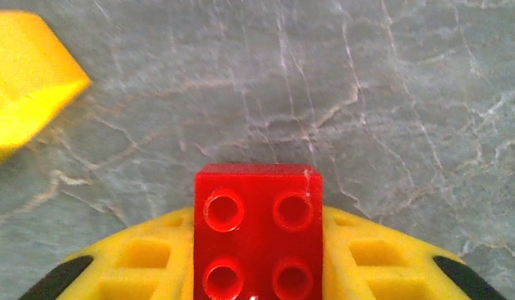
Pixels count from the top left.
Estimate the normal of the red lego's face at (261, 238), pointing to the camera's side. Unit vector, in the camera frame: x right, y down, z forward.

[-0.05, 0.09, -1.00]

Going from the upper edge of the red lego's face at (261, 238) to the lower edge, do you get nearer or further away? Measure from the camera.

Further away.

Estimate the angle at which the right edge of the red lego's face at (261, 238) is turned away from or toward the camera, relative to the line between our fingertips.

2 degrees toward the camera.

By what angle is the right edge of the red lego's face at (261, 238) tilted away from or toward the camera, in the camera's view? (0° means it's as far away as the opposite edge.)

2 degrees toward the camera.

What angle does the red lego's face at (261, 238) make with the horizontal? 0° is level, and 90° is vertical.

2 degrees.

